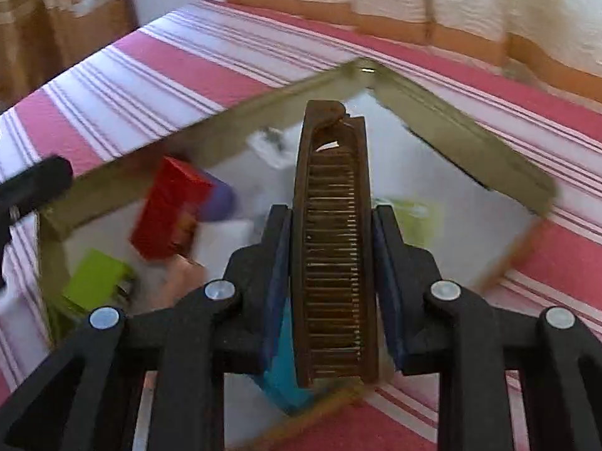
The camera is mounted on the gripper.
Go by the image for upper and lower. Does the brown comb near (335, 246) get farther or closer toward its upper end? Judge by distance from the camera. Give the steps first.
Ends: upper (335, 99); lower (335, 390)
Axis, lower to upper (right, down, forward): [0.04, -0.93, 0.37]
Result: Farther.
